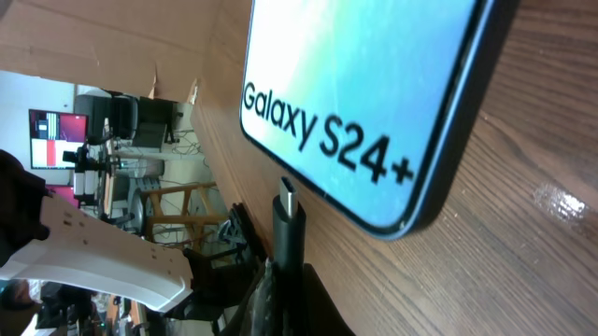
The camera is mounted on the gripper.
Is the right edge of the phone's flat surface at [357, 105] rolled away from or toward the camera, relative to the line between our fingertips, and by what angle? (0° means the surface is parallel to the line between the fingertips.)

55° toward.

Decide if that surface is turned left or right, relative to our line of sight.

Left.

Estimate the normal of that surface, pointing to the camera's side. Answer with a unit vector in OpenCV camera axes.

x=-0.81, y=-0.01, z=-0.58

